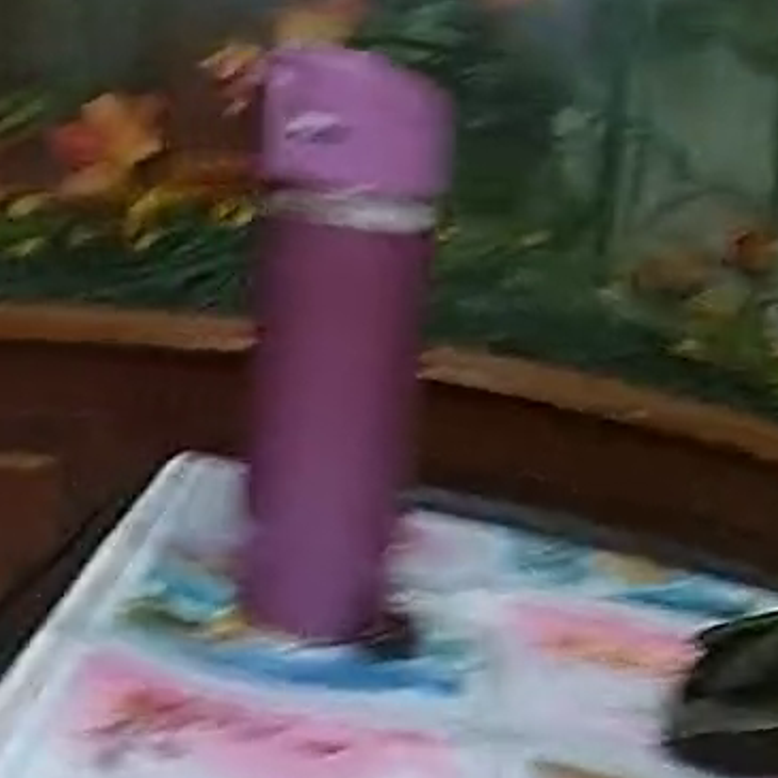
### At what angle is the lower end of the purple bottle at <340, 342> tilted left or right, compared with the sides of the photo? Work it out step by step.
Ends: lower <299, 638>; upper <373, 53>
Result: Left by 7 deg.

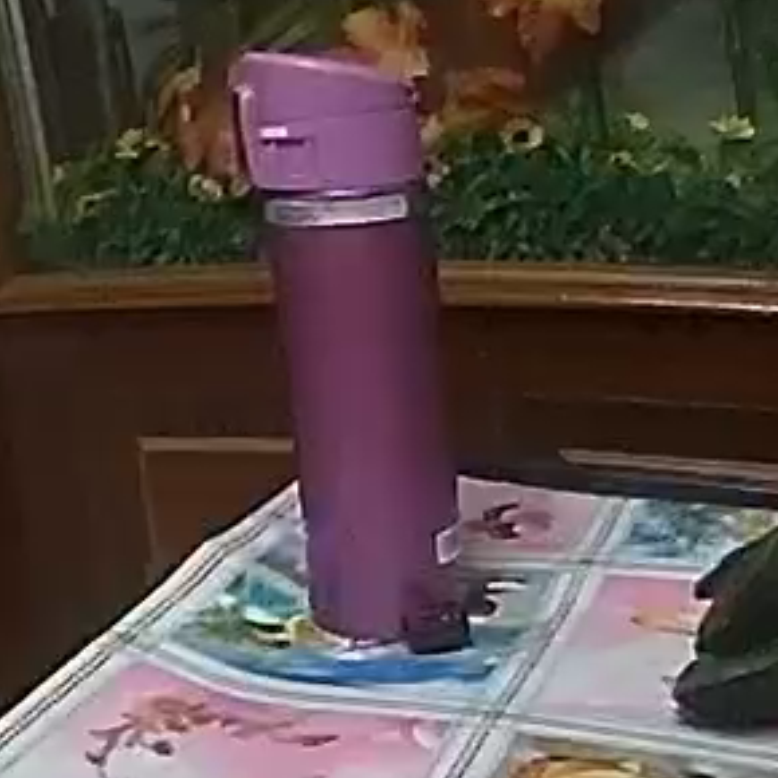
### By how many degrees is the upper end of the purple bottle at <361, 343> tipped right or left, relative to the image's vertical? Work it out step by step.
Ends: upper <320, 44>; lower <388, 645>
Result: Left by 6 deg.

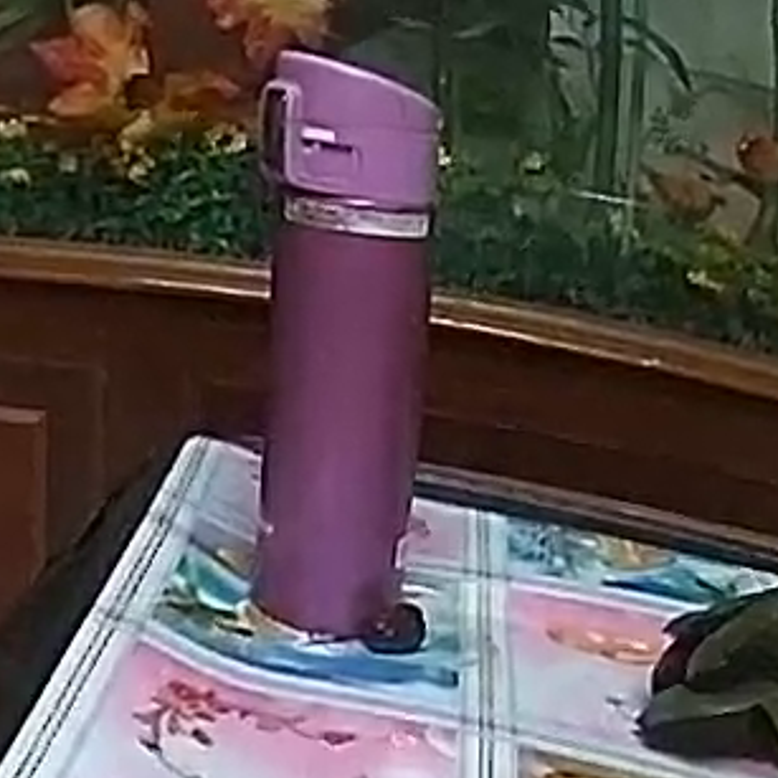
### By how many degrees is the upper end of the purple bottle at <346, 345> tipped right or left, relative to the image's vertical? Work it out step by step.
Ends: upper <352, 56>; lower <323, 636>
Result: Right by 3 deg.

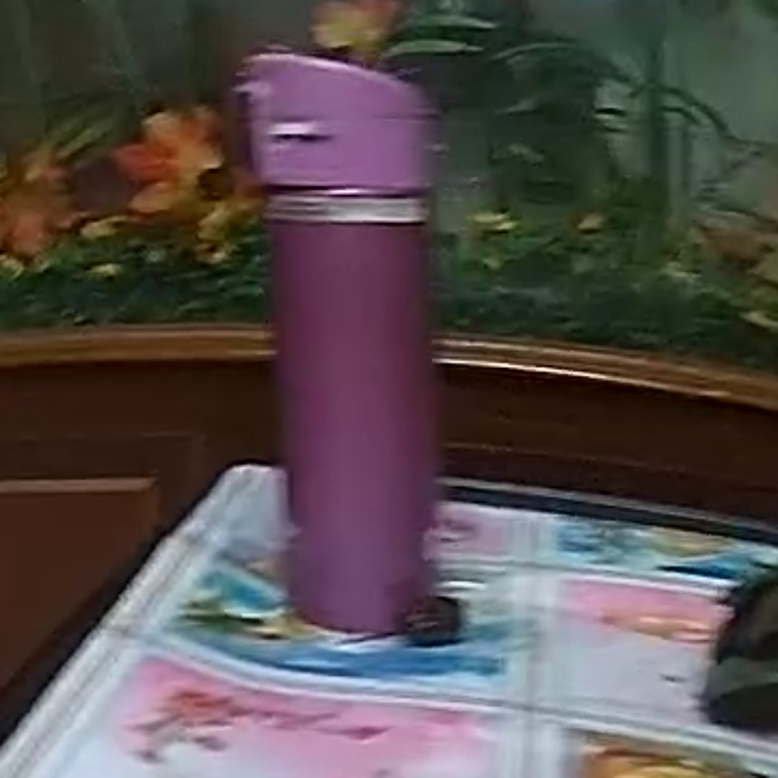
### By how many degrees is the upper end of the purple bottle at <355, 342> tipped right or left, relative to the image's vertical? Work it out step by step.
Ends: upper <335, 50>; lower <359, 640>
Result: Left by 2 deg.

